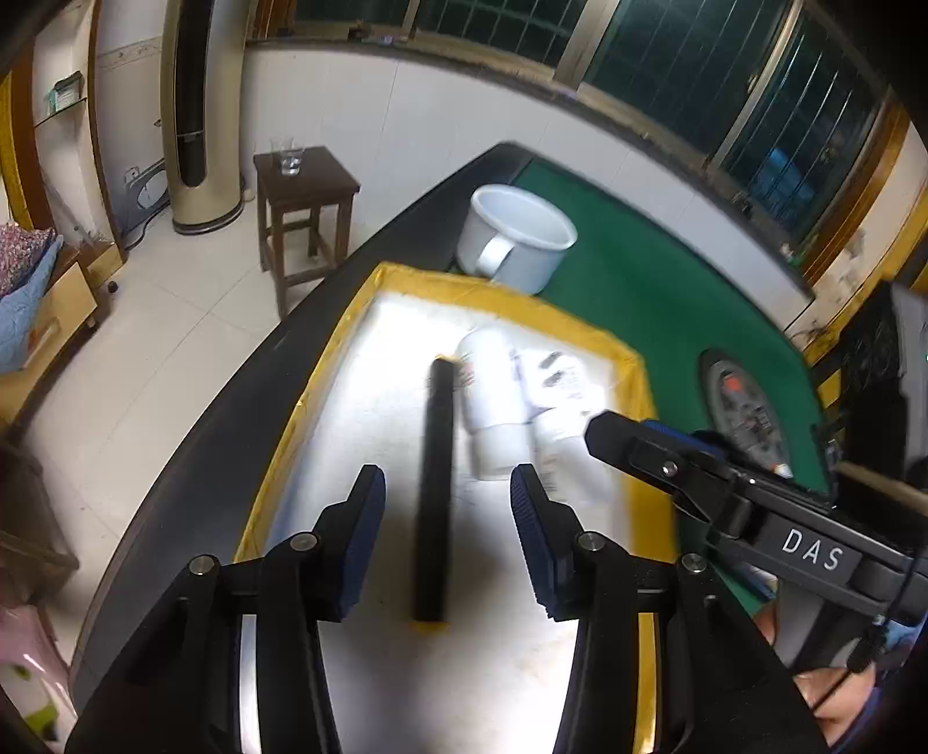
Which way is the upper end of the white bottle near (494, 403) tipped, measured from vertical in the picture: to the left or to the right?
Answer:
Left.
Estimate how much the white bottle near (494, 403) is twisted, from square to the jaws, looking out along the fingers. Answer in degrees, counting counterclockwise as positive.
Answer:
11
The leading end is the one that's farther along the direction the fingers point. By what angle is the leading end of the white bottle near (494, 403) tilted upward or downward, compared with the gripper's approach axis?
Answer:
Up by 46°.
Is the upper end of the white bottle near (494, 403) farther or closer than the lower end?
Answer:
Farther.
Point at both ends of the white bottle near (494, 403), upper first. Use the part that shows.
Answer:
(477, 329) and (509, 477)
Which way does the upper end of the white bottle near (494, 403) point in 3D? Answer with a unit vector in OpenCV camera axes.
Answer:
[-0.16, -0.86, 0.48]
